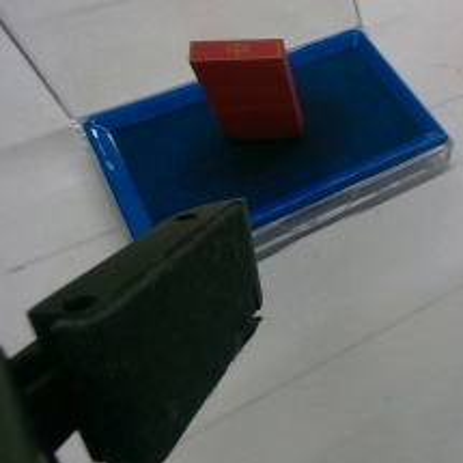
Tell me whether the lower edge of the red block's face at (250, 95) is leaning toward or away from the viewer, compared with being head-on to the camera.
Away from the viewer.
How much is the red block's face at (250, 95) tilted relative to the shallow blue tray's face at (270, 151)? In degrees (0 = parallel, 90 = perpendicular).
90°.
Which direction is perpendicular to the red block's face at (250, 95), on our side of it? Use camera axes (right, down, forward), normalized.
[-0.05, 0.86, -0.52]
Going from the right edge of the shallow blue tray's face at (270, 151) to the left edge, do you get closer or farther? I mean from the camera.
Farther.
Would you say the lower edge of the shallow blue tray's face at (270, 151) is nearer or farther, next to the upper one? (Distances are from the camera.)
Nearer.
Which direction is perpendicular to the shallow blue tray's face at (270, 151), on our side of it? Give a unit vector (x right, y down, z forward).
[-0.29, -0.51, -0.81]
